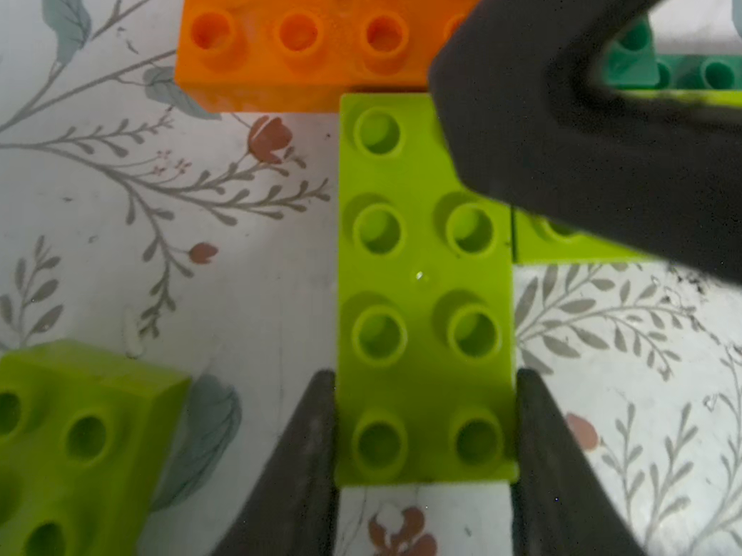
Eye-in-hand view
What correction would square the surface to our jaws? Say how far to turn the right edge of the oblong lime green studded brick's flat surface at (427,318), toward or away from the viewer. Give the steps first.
Normal (right, down, forward): [-0.06, -0.01, -1.00]
Line between the fingertips: [0.99, 0.01, -0.12]
Result: Turn it toward the viewer by 4°.

